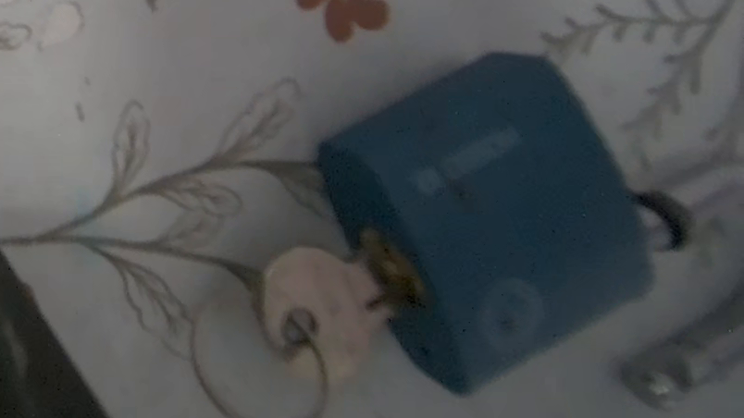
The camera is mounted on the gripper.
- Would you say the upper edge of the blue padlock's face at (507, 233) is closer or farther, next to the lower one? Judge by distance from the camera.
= closer
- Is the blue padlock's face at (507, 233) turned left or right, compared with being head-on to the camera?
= right
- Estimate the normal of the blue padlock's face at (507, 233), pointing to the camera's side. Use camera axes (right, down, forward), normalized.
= (0.64, 0.26, -0.72)
